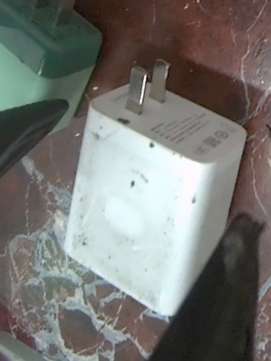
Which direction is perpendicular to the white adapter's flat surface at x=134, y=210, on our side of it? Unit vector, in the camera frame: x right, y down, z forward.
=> (-0.61, 0.38, -0.69)
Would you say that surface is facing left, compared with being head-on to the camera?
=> yes
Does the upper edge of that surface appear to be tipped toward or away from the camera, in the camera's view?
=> toward the camera
